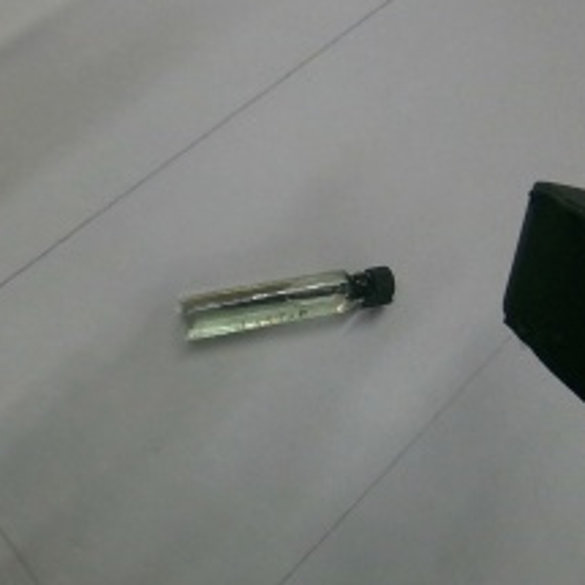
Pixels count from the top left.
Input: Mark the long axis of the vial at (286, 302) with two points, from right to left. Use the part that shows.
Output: (394, 283) and (182, 319)
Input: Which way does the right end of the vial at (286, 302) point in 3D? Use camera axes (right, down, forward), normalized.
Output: x=0.96, y=-0.17, z=0.23
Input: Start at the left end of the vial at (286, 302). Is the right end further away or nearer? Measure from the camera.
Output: Further away.
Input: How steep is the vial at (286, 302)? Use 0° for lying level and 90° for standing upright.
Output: 1°.
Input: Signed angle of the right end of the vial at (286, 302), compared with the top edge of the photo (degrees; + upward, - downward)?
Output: 10
